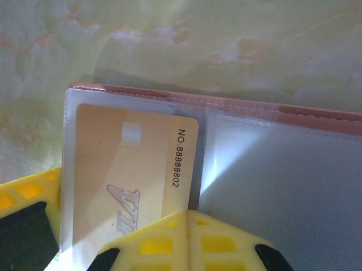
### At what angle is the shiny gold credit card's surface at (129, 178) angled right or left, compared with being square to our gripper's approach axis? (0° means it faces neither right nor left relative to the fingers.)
18° left

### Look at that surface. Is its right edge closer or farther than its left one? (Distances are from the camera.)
closer

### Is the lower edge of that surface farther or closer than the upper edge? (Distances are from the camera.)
farther

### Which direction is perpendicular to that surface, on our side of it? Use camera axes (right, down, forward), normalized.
x=-0.32, y=0.12, z=-0.94

